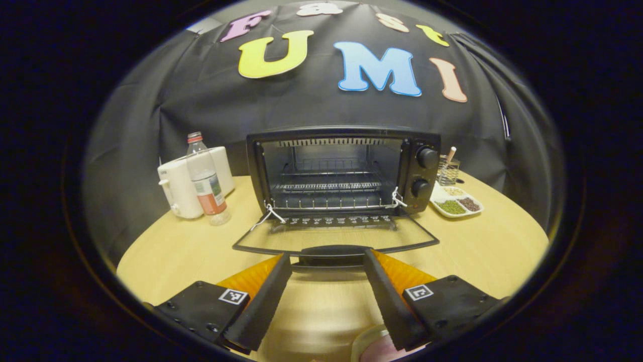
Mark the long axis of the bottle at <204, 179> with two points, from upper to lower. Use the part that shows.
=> <193, 132> and <223, 223>
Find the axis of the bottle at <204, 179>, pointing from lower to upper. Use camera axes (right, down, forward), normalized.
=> [-0.07, -0.93, -0.37]
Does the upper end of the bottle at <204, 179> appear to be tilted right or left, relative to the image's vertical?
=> left
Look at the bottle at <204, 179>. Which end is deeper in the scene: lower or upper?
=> lower
